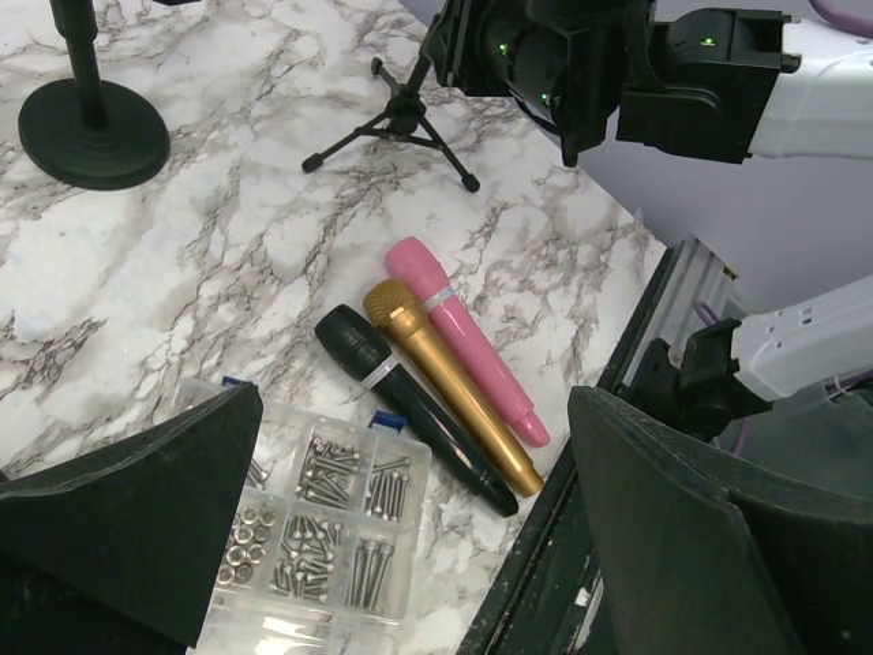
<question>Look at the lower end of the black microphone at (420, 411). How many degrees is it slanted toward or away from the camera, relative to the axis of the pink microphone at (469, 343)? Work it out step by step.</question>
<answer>Ends: lower (516, 511); upper (327, 314)
Axis, upper to lower (right, down, forward): (0.68, 0.73, 0.09)
Other ends: lower (541, 447); upper (399, 241)
Other axis, upper to lower: (0.57, 0.82, -0.01)
Result: 5 deg away</answer>
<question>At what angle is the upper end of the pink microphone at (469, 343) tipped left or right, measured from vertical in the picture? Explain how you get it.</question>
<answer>Ends: upper (399, 241); lower (541, 447)
Result: 35 deg left</answer>
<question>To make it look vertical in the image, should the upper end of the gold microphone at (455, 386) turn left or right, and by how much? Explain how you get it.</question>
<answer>Ends: upper (377, 285); lower (536, 492)
Result: turn it 38 deg right</answer>
